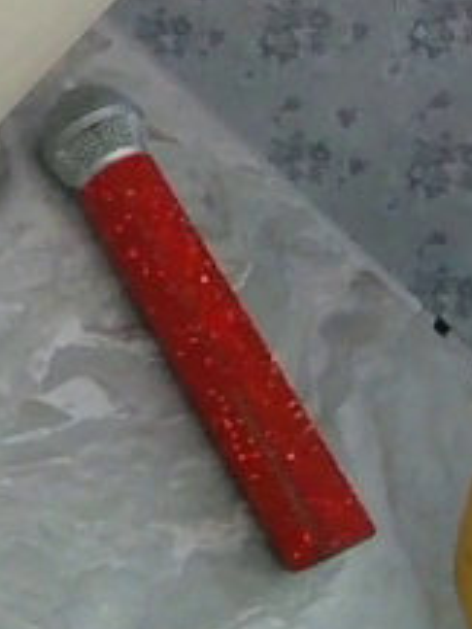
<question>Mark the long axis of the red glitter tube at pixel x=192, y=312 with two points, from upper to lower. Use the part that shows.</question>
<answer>x=65, y=96 and x=334, y=555</answer>
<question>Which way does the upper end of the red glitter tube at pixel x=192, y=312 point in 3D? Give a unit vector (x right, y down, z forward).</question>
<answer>x=-0.49, y=-0.86, z=0.16</answer>
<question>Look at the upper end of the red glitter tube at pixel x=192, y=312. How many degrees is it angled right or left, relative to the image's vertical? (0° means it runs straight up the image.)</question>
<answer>Left by 30 degrees</answer>
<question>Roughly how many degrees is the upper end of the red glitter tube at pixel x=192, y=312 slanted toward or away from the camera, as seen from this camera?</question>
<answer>Away by 11 degrees</answer>
